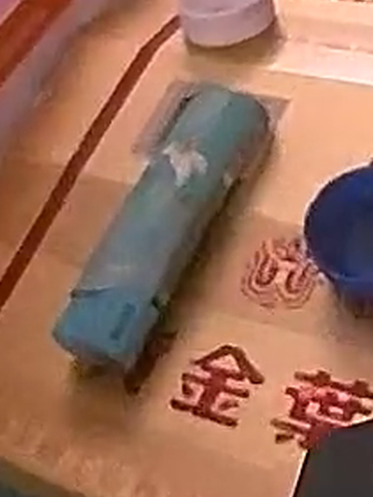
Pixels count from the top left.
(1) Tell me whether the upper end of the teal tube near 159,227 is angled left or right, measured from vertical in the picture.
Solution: right
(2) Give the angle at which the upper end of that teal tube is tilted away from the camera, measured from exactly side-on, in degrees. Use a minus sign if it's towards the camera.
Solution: 22
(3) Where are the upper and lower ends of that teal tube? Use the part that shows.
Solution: 242,88 and 81,367
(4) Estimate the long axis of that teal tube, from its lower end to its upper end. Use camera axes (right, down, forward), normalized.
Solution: [0.46, -0.81, 0.36]
